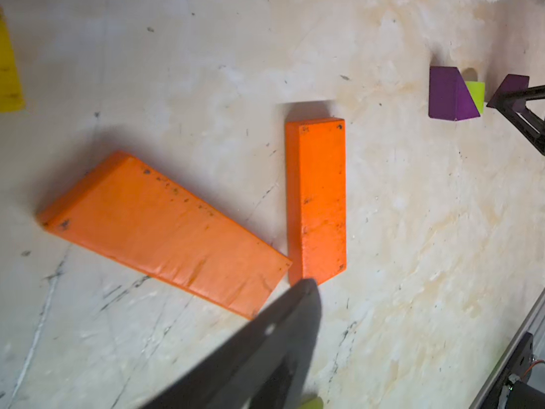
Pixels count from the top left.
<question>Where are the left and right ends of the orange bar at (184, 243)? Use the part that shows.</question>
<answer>(78, 181) and (271, 293)</answer>
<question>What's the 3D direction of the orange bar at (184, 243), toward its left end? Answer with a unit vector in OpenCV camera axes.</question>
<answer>x=-0.64, y=-0.57, z=-0.52</answer>
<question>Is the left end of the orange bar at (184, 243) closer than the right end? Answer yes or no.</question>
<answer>Yes.</answer>
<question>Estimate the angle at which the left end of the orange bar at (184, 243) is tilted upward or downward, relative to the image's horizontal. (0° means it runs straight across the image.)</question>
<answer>30° upward.</answer>
